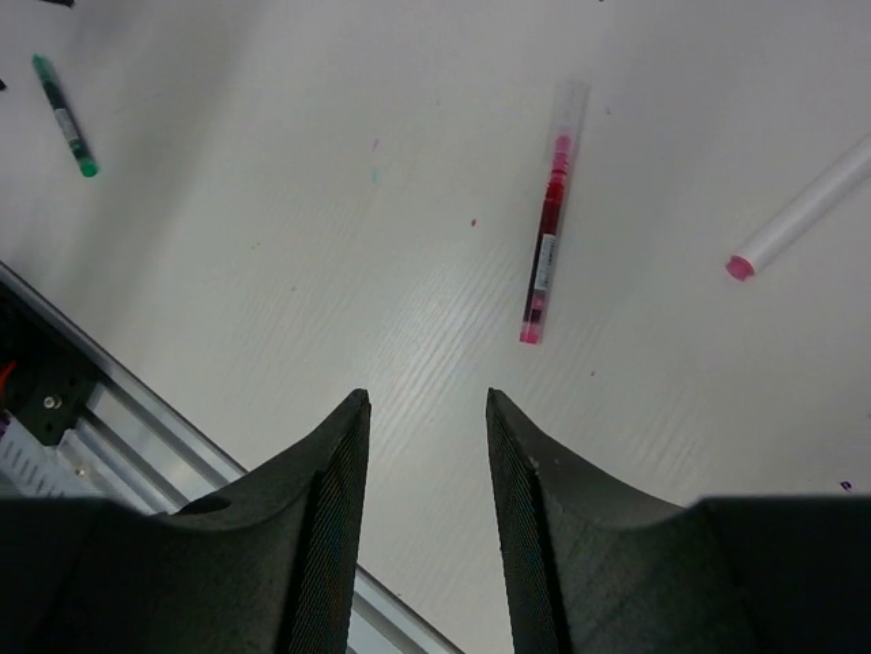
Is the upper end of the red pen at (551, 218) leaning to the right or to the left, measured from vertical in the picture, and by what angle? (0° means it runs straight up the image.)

10° right

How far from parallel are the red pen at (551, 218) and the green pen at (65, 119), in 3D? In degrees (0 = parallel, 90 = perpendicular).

42°

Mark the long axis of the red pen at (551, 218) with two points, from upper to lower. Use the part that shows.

(576, 80) and (529, 343)

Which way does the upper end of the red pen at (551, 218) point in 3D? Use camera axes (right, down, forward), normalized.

x=0.18, y=-0.98, z=0.03

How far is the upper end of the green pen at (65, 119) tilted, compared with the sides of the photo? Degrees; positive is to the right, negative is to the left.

-25

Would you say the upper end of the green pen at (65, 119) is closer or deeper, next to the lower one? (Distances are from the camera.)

deeper

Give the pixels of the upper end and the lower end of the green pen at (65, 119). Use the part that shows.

(35, 55) and (91, 176)

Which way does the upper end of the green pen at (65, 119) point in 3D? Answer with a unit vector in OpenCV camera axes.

x=-0.49, y=-0.84, z=0.21

